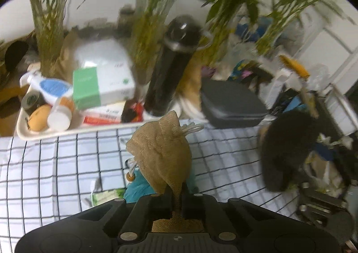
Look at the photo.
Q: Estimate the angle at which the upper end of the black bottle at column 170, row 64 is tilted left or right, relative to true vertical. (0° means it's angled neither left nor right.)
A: right by 1°
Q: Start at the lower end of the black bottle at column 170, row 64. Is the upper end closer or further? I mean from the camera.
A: closer
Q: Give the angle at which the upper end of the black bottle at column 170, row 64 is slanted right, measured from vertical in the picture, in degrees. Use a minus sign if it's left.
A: 21
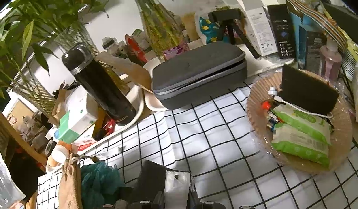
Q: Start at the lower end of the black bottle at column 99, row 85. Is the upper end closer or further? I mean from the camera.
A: closer
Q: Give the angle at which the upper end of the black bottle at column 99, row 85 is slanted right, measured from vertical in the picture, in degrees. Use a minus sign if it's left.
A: -39
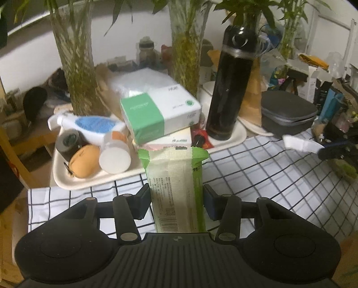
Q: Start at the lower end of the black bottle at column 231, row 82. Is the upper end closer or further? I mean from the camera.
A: closer
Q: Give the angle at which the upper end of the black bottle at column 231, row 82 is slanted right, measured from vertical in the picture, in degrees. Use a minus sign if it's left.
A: 12
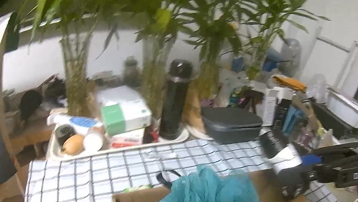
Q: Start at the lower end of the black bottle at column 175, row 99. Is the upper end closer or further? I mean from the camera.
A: closer
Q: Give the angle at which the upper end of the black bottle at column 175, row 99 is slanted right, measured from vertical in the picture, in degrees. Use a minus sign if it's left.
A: 11
